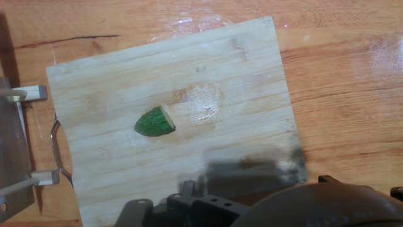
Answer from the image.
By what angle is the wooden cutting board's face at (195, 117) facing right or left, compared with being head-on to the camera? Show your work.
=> Normal (right, down, forward): x=-0.02, y=0.02, z=-1.00
Result: 2 degrees left
